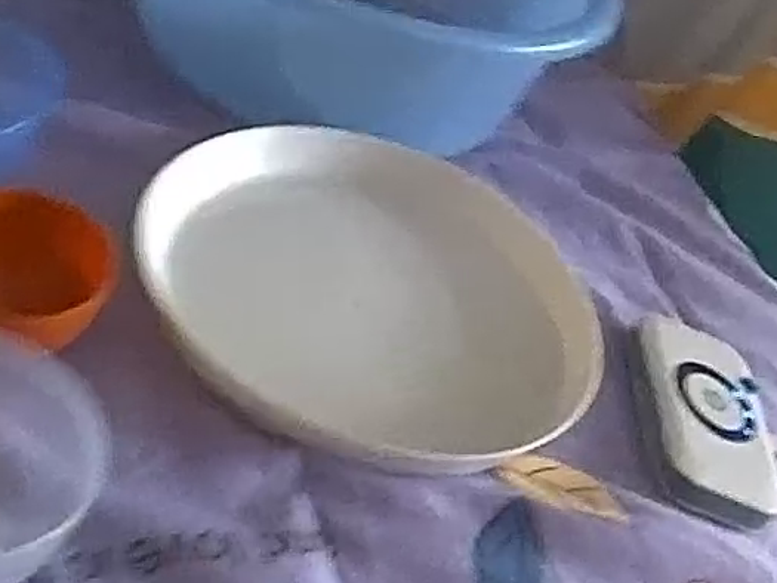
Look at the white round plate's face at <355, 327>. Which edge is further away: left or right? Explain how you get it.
Normal (right, down, forward): x=0.31, y=-0.74, z=-0.59
Result: right
